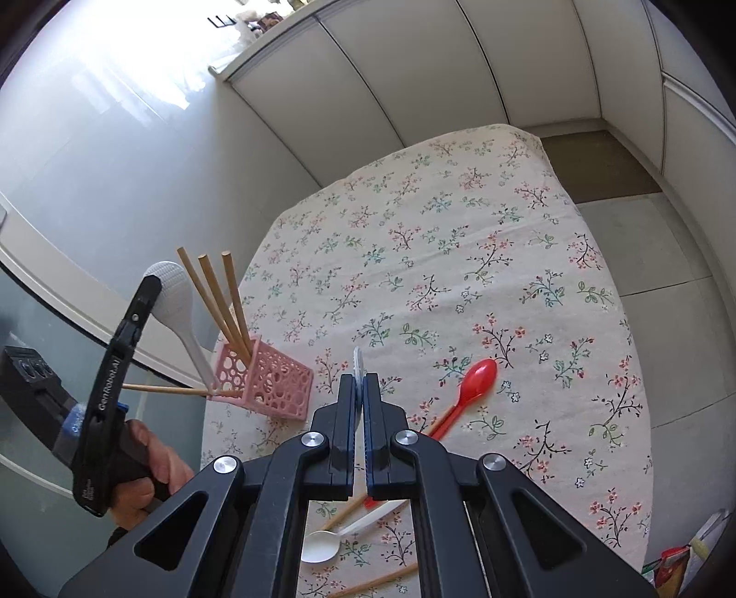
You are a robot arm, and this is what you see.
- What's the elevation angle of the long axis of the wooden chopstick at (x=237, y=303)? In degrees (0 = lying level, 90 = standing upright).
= 52 deg
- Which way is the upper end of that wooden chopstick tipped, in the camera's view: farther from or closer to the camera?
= closer
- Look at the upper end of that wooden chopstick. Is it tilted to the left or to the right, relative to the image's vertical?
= left
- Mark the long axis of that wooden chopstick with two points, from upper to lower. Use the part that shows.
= (x=225, y=251) and (x=250, y=354)
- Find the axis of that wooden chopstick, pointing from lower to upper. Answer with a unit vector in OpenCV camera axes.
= [0.04, -0.84, -0.54]
